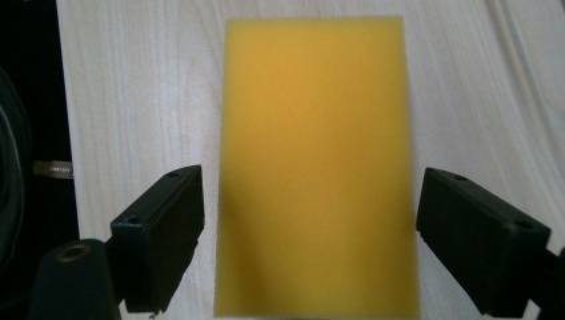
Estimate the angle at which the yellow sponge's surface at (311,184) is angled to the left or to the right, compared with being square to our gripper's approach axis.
Left by 3 degrees
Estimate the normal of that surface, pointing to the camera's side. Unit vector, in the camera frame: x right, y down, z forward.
(-0.04, -0.10, -0.99)
